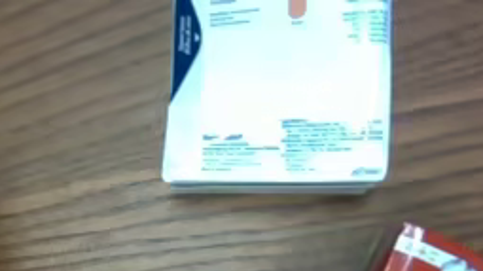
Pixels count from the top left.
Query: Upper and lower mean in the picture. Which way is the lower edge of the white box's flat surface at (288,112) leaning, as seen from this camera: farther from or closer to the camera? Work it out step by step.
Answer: Normal (right, down, forward): (-0.02, -0.23, -0.97)
Result: closer
